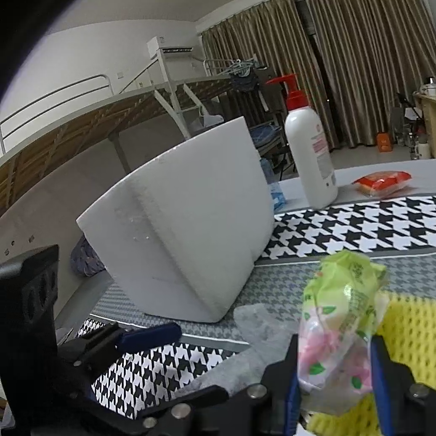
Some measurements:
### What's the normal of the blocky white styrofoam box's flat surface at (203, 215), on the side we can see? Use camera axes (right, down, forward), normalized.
x=0.73, y=-0.13, z=-0.67

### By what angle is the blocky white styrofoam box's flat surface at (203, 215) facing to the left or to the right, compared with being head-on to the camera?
44° right

